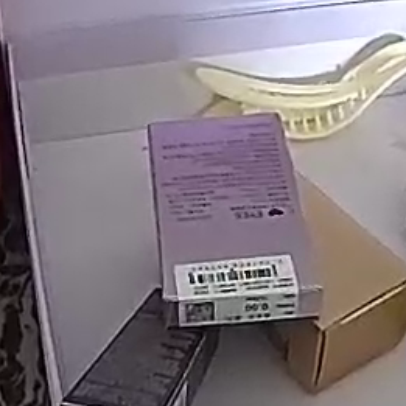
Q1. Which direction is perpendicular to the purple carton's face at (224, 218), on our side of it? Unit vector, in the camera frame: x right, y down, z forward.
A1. x=-0.01, y=-0.72, z=-0.69

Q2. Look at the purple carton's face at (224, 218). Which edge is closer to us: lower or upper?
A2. the lower edge

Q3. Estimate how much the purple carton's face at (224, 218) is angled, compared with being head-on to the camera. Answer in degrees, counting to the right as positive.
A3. 0

